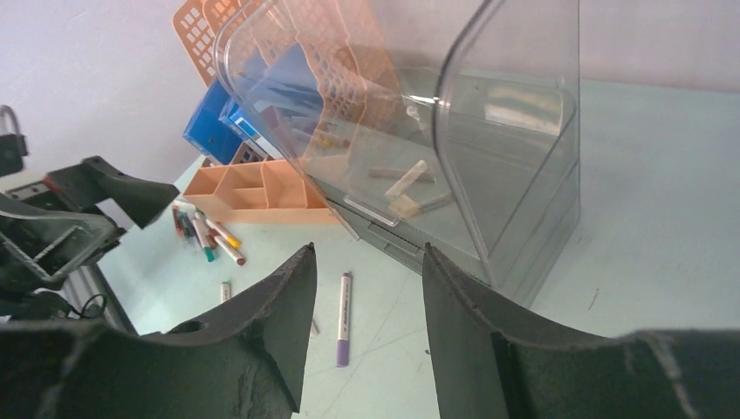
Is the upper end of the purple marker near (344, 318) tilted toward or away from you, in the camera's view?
away from me
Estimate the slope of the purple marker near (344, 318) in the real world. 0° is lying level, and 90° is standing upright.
1°
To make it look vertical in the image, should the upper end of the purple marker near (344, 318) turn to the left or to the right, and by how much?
turn it 2° to the left
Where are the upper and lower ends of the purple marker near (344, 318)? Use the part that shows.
(346, 272) and (342, 367)
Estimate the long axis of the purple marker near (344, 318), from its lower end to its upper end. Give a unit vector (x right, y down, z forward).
[0.00, -0.81, 0.59]
